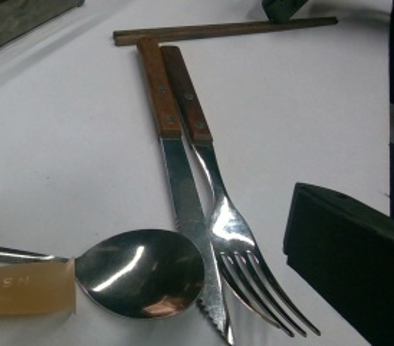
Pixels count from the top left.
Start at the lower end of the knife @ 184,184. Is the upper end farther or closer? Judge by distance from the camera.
farther
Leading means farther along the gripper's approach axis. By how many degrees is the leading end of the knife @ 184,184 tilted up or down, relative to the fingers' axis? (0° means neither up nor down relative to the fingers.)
up by 38 degrees
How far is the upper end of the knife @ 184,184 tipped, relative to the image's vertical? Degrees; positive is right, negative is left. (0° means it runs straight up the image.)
-15
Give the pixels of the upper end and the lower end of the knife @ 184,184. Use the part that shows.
144,38 and 226,344
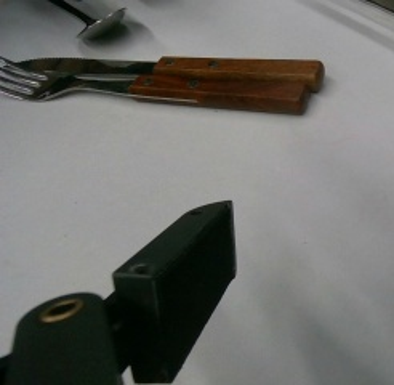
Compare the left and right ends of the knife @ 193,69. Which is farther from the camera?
the left end
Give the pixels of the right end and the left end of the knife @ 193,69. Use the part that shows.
324,71 and 18,65
